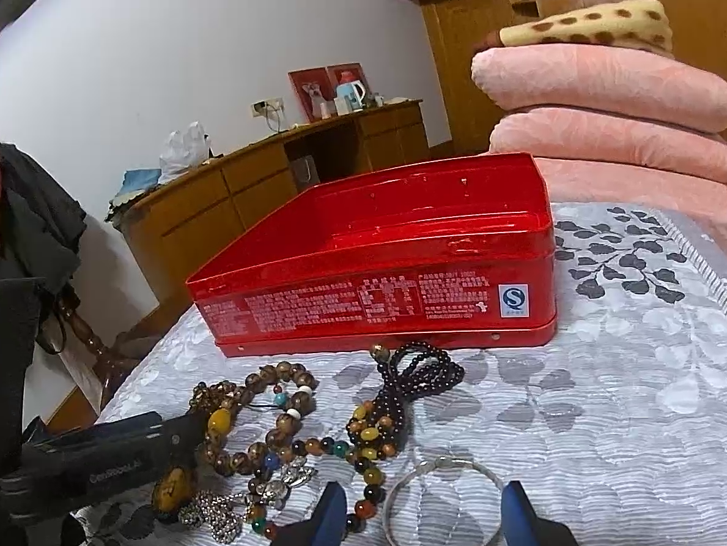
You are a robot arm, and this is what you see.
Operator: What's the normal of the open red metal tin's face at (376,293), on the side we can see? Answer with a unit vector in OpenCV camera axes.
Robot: x=-0.33, y=0.46, z=-0.83
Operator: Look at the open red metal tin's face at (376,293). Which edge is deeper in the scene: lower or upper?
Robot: Lower
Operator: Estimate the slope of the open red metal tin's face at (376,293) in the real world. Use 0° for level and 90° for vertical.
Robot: 89°
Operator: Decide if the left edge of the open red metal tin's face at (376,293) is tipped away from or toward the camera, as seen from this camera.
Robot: Away
